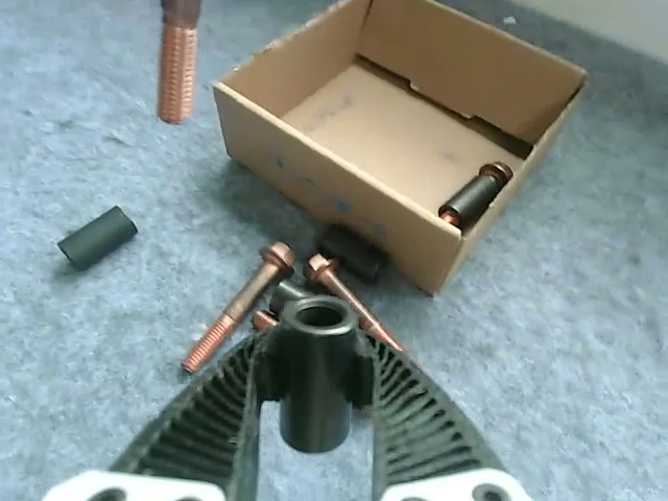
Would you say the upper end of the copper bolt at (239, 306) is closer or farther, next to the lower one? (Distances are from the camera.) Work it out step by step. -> Ends: upper (288, 246); lower (187, 371)
Axis, lower to upper (right, down, forward): x=0.54, y=-0.73, z=0.41
Result: Farther.
